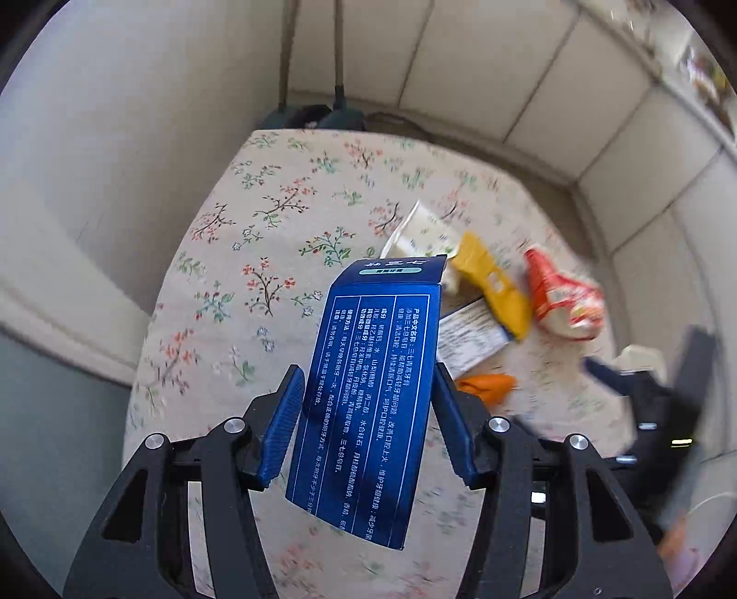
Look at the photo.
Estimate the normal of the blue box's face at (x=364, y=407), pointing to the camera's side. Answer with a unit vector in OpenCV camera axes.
(-0.39, -0.52, -0.76)

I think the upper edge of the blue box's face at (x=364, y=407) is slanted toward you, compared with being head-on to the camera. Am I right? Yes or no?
No.

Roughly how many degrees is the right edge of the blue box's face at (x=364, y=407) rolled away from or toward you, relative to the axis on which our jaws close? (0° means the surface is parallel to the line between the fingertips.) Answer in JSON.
{"direction": "toward", "degrees": 24}

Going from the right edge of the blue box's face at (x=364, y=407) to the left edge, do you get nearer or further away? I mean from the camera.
Further away.

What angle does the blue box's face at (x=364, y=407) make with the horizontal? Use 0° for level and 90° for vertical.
35°.

